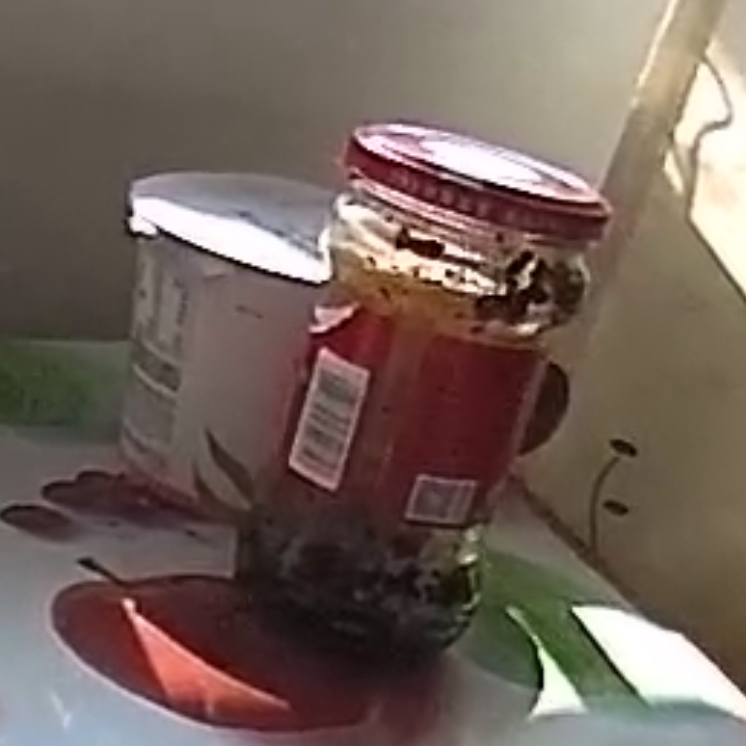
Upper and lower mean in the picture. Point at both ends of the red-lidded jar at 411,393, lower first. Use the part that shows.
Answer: 341,649 and 481,139
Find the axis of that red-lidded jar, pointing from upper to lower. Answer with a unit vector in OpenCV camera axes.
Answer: [-0.24, 0.92, 0.30]
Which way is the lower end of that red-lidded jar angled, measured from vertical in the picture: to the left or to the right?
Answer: left
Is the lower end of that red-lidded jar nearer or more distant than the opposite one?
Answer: more distant
